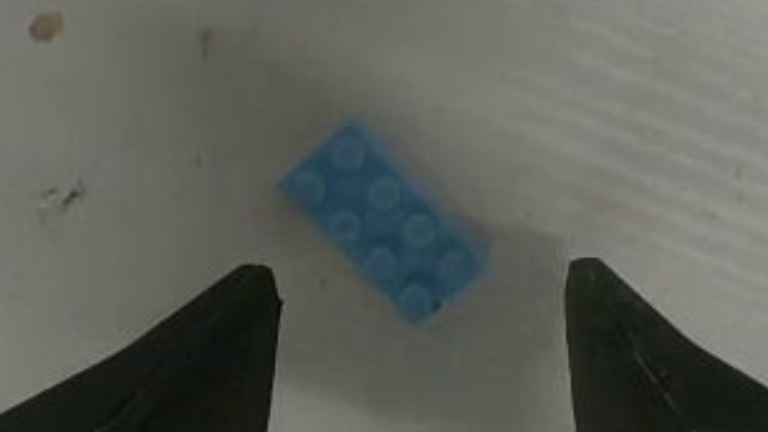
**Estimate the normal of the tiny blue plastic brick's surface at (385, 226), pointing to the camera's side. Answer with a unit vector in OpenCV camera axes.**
[-0.09, 0.28, -0.96]

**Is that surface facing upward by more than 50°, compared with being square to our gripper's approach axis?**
nope

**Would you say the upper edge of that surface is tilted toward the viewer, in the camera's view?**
yep

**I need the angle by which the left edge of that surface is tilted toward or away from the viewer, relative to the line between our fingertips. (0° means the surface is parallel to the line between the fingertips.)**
1° away from the viewer

